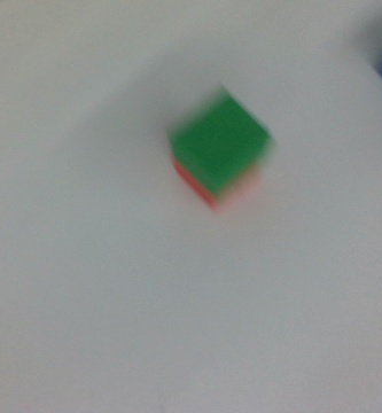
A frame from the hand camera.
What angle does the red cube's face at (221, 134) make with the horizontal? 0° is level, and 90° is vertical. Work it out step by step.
Normal (right, down, forward): (-0.05, -0.09, -0.99)
Up: (-0.06, -0.24, -0.97)
Result: 9°
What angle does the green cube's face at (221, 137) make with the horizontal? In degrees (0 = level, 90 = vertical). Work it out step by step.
Normal (right, down, forward): (-0.05, -0.09, -0.99)
Up: (-0.06, -0.24, -0.97)
Result: 9°
